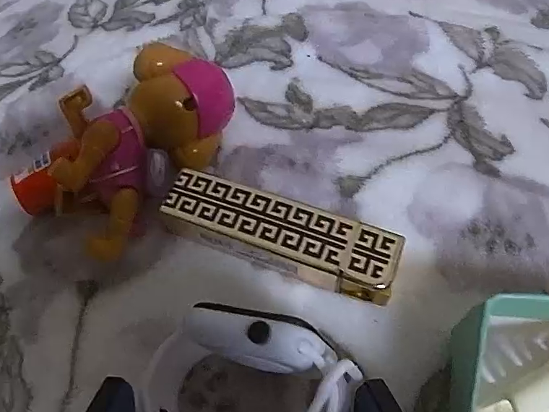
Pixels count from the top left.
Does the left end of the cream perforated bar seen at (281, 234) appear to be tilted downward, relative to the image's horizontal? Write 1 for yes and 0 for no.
0

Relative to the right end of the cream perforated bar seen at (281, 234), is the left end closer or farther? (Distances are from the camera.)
farther

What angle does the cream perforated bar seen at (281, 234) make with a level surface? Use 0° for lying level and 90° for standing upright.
1 degree

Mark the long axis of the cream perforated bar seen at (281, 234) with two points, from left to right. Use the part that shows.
(165, 192) and (396, 278)

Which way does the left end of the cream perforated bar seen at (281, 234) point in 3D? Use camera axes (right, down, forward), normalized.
(-0.91, -0.32, 0.26)

